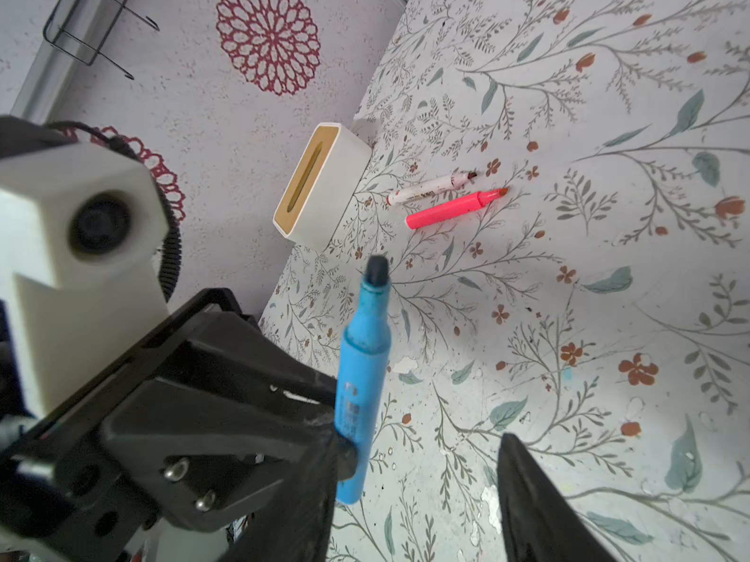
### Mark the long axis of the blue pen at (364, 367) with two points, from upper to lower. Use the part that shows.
(374, 255) and (351, 504)

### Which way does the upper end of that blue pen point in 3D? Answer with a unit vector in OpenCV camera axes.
x=0.08, y=-0.83, z=-0.55

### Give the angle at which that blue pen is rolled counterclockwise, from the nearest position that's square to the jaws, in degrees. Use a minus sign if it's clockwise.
-9

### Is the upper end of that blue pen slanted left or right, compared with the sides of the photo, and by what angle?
5° right

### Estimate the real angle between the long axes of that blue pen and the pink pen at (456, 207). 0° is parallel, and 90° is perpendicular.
56°

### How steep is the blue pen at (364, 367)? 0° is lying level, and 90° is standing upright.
30°

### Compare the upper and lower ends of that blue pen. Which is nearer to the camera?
Upper

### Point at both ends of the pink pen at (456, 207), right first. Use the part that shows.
(508, 190) and (406, 224)

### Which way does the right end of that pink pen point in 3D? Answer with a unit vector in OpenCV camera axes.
x=0.62, y=-0.10, z=-0.78

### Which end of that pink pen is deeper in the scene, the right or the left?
Left

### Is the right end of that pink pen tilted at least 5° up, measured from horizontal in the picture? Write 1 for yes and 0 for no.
1

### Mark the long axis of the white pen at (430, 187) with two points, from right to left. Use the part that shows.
(476, 175) and (386, 200)

